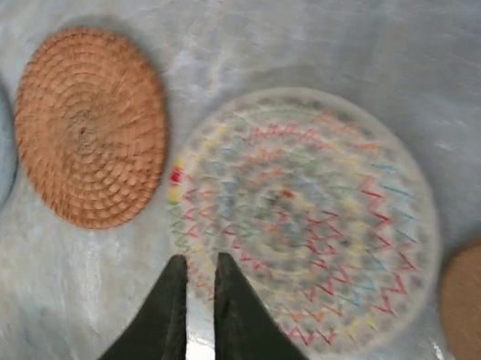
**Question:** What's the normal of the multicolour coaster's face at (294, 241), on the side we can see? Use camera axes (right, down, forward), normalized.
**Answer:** (-0.36, 0.05, -0.93)

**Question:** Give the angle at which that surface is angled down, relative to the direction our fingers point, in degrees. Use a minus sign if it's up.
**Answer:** -29

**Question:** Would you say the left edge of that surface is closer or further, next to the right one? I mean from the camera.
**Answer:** Further

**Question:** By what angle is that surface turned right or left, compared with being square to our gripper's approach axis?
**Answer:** 31° left

